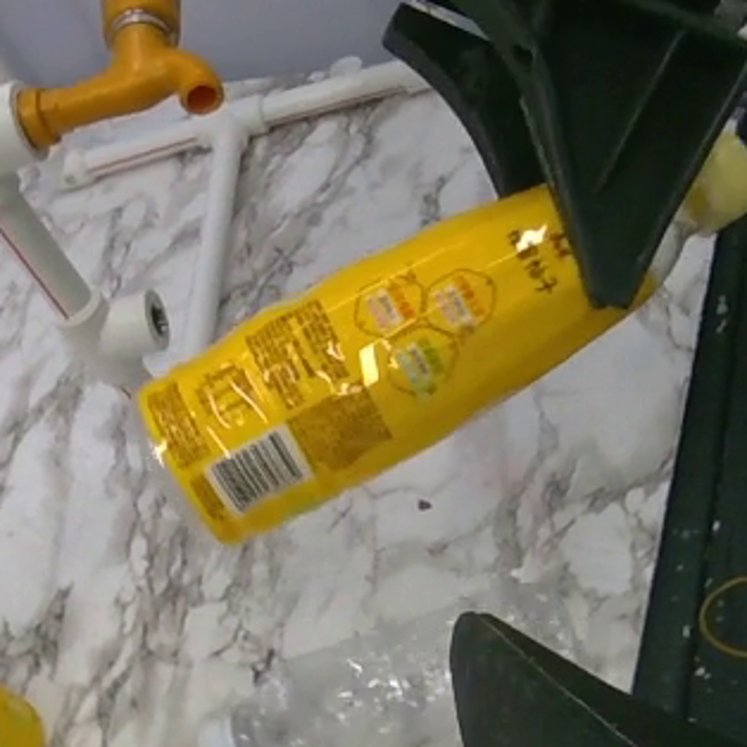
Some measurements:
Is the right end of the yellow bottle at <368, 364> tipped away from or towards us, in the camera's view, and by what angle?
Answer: 3° away from us
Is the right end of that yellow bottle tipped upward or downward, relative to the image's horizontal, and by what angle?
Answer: 31° upward
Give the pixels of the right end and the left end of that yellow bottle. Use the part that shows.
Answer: <584, 236> and <171, 480>
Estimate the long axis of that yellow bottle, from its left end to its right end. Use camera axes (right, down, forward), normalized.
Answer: [0.86, -0.50, 0.06]
